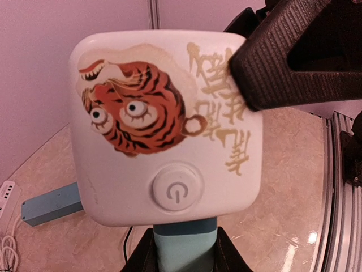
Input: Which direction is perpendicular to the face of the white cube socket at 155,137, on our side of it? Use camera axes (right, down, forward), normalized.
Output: [0.11, 0.15, -0.98]
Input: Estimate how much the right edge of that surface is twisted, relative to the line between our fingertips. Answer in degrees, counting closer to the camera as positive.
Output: -7
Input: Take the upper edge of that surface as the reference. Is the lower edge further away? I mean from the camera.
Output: yes
